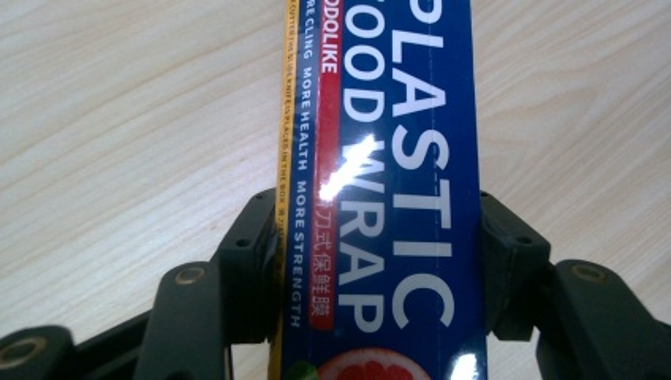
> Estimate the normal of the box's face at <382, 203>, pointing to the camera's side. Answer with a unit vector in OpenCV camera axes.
x=0.11, y=-0.21, z=-0.97
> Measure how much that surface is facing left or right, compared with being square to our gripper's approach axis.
Right by 7°
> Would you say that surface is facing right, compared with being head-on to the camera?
Yes
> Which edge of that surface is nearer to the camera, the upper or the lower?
The lower edge
